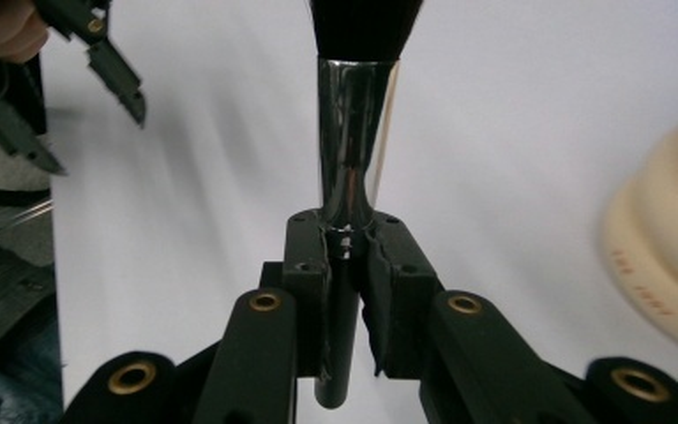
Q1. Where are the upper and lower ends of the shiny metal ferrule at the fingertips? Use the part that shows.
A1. column 358, row 60 and column 343, row 257

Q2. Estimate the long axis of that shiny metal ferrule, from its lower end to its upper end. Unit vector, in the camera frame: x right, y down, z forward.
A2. (0.05, -0.80, -0.60)

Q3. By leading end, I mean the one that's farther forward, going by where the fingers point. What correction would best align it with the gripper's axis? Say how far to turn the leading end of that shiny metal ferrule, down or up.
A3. turn it up by 71 degrees

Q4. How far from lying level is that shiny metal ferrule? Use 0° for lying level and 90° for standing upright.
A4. 67 degrees

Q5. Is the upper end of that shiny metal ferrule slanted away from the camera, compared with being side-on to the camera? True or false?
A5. false

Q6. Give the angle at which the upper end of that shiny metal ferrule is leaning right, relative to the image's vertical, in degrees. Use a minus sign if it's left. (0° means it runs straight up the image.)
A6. 4

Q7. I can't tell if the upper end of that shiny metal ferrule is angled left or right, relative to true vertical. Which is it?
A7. right

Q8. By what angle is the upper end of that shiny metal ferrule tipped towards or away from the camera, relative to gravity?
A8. away by 20 degrees

